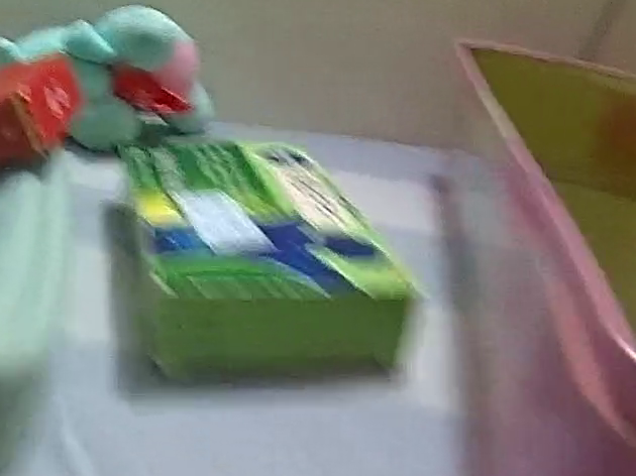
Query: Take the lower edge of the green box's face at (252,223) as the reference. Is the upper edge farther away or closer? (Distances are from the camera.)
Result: farther away
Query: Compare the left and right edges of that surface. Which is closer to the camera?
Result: the left edge
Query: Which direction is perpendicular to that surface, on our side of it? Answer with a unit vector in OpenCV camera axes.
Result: [0.14, -0.89, -0.43]
